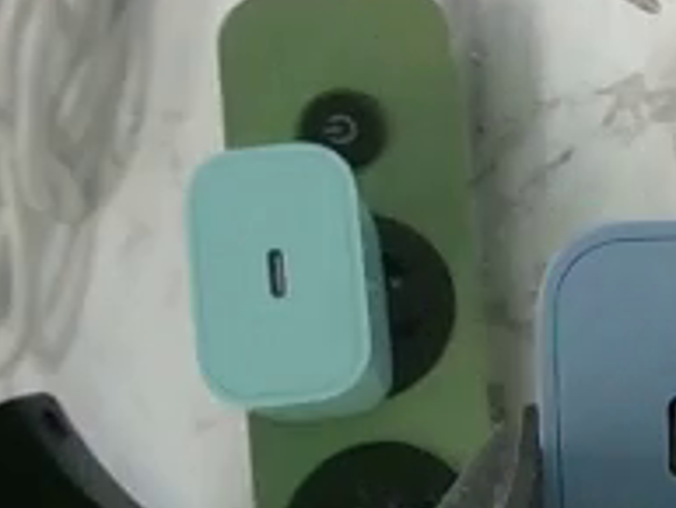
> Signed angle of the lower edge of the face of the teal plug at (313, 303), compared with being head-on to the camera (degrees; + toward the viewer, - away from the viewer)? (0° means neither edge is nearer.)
2
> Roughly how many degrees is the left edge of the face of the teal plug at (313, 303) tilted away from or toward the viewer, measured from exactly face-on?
13 deg away from the viewer
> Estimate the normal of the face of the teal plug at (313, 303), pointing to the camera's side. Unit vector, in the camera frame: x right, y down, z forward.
(-0.21, -0.08, -0.97)
